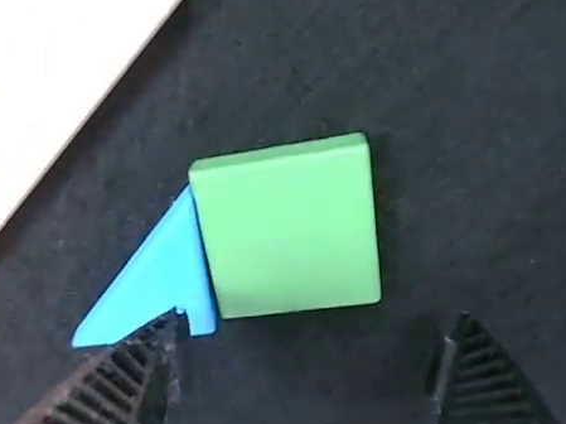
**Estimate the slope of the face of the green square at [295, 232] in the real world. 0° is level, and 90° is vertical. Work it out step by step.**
Normal (right, down, forward): (0.01, 0.40, -0.92)
Up: (0.03, 0.41, -0.91)
Result: 2°

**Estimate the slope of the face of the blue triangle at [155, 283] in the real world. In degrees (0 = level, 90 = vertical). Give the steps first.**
Normal (right, down, forward): (-0.05, 0.38, -0.92)
Up: (0.03, 0.41, -0.91)
Result: 5°

